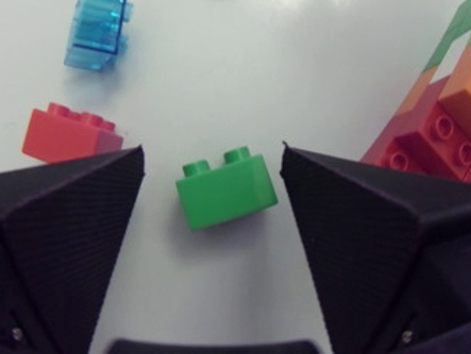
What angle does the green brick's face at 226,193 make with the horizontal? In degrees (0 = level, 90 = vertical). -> 6 degrees
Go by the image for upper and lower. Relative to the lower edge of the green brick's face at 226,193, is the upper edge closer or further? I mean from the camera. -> closer
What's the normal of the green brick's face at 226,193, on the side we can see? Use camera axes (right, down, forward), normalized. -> (0.03, 0.13, -0.99)
